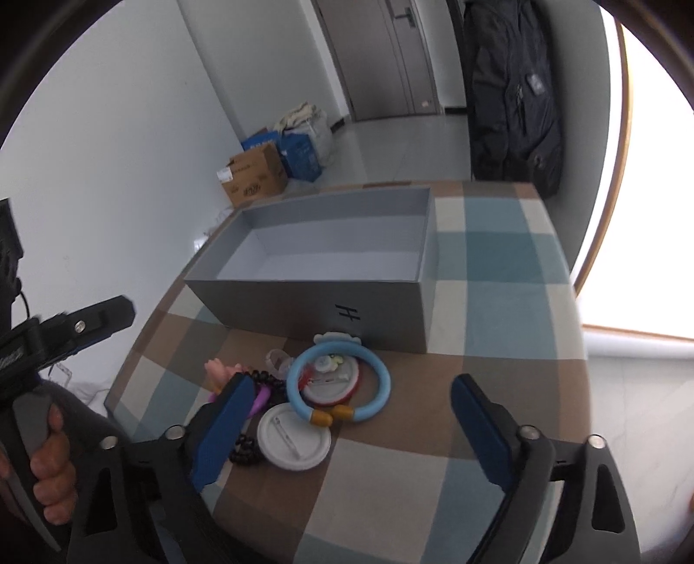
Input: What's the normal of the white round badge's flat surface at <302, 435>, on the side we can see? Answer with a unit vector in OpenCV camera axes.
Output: [0.18, -0.75, -0.63]
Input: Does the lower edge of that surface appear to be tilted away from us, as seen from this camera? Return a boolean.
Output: False
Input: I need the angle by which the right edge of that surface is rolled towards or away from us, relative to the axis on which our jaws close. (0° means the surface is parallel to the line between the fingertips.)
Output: Away from us by 11 degrees.
